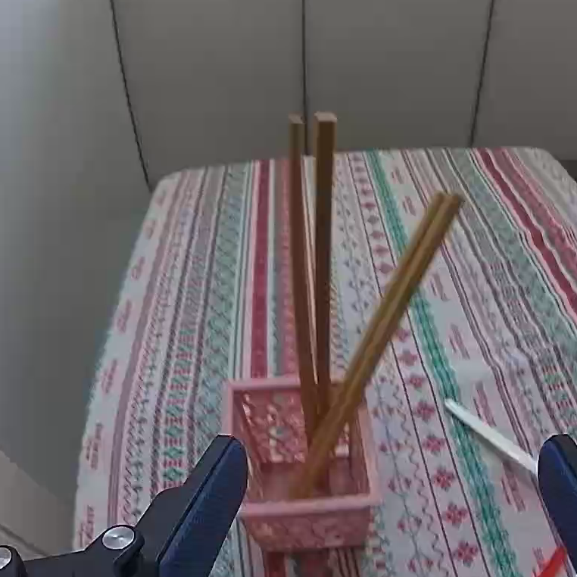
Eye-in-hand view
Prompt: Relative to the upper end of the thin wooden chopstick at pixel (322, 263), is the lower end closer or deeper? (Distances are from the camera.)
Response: deeper

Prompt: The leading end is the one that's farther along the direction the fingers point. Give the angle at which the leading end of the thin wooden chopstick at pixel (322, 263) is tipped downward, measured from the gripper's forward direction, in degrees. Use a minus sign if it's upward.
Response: 70

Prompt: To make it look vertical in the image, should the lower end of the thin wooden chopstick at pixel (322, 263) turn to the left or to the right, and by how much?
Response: turn it 1 degree to the right

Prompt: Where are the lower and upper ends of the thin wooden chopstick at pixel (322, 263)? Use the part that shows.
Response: (323, 416) and (326, 112)

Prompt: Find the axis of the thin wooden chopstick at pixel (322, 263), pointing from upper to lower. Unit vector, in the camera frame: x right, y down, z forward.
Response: (0.04, 0.85, 0.52)

